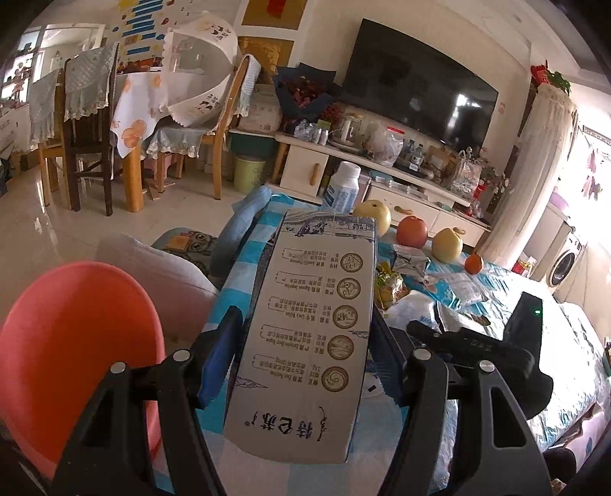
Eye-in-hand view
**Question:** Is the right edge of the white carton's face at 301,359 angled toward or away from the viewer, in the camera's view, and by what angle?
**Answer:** toward by 7°

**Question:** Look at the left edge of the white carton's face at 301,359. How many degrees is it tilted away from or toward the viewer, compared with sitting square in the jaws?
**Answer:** away by 8°

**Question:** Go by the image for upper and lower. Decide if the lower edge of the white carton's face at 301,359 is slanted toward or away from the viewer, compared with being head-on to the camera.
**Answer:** toward

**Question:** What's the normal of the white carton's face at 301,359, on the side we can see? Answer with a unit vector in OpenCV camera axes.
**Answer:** [-0.11, -0.59, -0.80]

